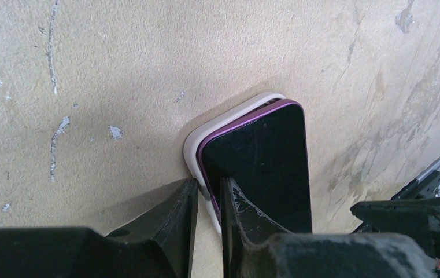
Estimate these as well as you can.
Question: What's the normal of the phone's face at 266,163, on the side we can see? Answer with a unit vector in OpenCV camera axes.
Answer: (0.39, 0.35, -0.85)

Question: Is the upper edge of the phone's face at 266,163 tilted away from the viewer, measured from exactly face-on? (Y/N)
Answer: N

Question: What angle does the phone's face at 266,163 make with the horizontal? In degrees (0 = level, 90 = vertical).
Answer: 9 degrees

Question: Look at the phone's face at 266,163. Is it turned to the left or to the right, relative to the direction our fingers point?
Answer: Right

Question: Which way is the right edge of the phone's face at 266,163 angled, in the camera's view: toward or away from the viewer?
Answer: Away

